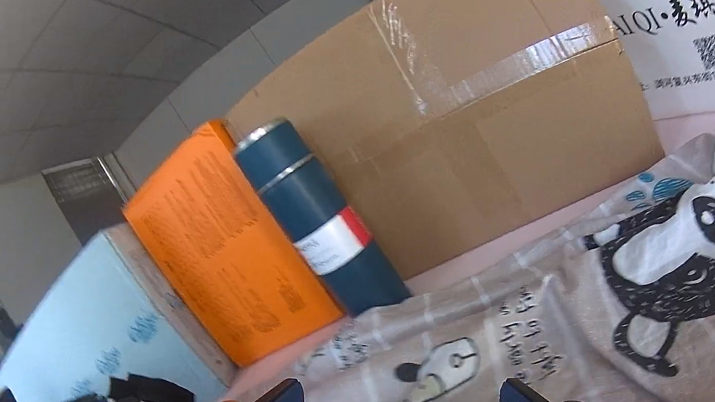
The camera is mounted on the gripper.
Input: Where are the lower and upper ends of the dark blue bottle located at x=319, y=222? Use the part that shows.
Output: x=385, y=314 and x=255, y=130
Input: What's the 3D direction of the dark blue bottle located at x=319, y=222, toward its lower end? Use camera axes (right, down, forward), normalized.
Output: (0.55, 0.82, 0.13)
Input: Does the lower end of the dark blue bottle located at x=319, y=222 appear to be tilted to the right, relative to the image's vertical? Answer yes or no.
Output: yes
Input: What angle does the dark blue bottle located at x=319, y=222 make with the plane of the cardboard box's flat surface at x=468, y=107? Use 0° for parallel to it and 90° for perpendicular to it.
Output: 0 degrees
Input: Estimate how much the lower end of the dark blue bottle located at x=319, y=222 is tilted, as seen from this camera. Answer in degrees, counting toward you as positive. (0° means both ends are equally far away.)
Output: -7
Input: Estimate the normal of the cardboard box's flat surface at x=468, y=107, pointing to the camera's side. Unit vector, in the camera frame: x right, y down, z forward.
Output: (-0.25, 0.30, -0.92)
